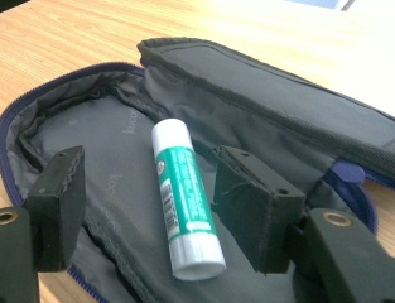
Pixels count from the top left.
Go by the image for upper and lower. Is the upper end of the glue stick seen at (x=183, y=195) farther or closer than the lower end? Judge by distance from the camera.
Farther.
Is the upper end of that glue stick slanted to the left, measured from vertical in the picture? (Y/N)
Y
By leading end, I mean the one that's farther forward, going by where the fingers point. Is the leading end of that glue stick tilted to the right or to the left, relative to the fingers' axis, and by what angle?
Left by 4 degrees.
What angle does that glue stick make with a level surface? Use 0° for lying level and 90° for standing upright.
1 degree.
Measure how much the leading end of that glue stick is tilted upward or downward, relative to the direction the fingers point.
Up by 29 degrees.
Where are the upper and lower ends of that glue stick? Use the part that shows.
(x=165, y=119) and (x=203, y=279)
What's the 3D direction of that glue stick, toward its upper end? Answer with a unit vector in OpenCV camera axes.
x=-0.23, y=-0.73, z=0.64
